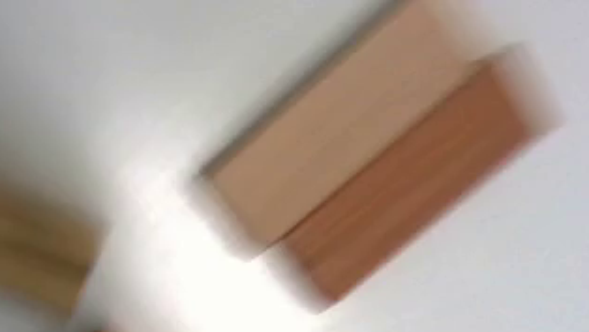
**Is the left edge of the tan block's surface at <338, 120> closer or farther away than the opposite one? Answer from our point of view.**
Closer

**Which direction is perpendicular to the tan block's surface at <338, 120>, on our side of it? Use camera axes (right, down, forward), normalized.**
[0.27, 0.05, -0.96]

